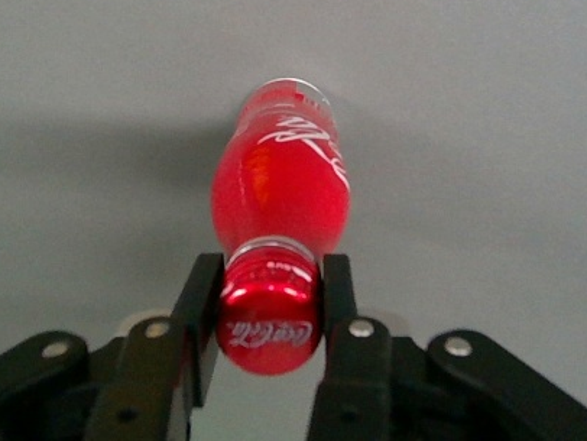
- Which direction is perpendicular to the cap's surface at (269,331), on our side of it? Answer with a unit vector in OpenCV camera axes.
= [0.01, 0.39, -0.92]
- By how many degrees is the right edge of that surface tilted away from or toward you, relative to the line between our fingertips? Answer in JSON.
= {"direction": "away", "degrees": 2}
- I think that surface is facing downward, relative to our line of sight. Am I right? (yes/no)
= yes
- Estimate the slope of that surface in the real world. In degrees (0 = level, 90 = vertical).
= 2°
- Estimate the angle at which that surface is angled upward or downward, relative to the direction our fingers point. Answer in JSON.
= {"direction": "down", "degrees": 3}
